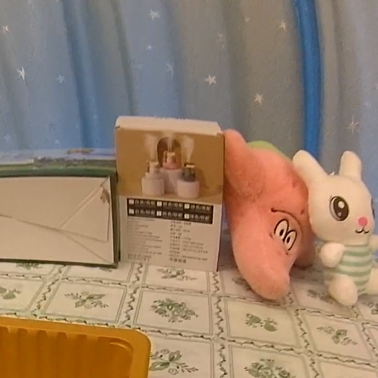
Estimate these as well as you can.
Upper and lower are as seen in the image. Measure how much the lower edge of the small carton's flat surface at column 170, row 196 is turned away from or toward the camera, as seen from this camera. away from the camera by 15 degrees
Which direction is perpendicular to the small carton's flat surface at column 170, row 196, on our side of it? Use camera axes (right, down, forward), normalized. x=0.03, y=0.23, z=-0.97
